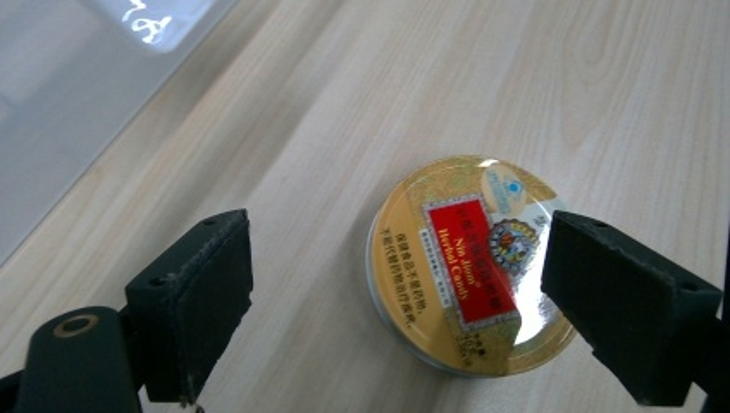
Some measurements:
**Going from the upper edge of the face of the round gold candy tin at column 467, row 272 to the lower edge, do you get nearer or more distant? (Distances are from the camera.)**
nearer

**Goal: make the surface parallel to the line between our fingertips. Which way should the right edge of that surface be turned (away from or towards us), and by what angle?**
turn it 3 degrees towards us

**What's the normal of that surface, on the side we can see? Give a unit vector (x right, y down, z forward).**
(0.06, -0.36, -0.93)

